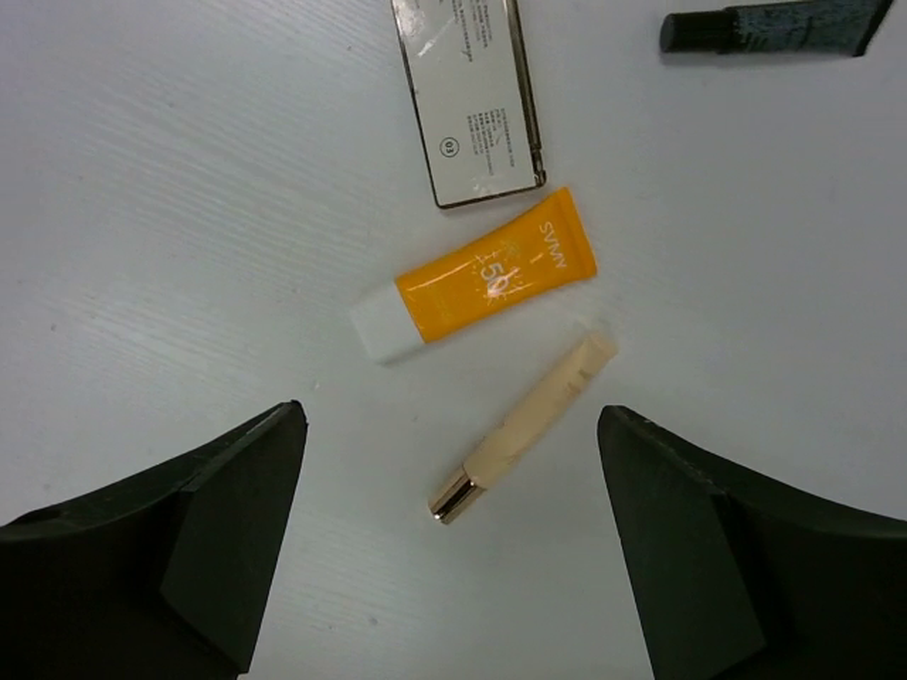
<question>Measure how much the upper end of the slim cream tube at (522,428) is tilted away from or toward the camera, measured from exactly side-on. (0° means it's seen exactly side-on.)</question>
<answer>12° toward the camera.</answer>
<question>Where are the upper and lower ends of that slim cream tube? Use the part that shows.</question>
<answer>(607,338) and (436,518)</answer>
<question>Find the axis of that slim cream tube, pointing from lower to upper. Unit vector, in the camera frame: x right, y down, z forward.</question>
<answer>x=0.65, y=-0.74, z=-0.17</answer>
